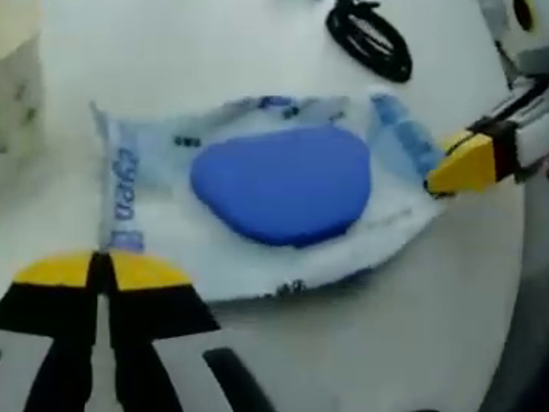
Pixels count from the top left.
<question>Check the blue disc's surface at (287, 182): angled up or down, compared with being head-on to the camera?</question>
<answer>Up.</answer>
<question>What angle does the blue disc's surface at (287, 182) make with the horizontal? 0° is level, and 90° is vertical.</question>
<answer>5°.</answer>
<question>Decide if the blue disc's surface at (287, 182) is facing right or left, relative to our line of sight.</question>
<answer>Right.</answer>
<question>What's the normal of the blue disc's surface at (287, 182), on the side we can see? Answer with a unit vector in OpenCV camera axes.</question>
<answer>[0.28, -0.49, -0.83]</answer>
